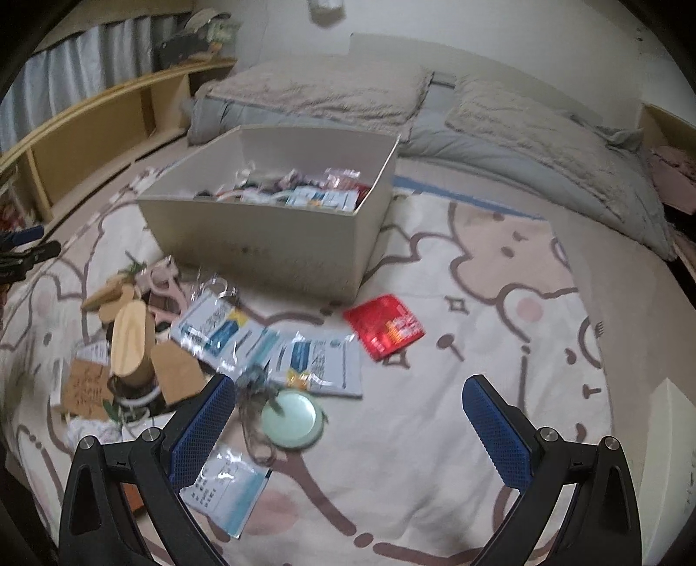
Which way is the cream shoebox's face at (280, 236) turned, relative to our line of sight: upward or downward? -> Down.
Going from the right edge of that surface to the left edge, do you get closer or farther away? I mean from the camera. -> Farther away.
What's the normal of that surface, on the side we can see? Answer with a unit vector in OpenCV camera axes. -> [-0.27, 0.71, -0.65]
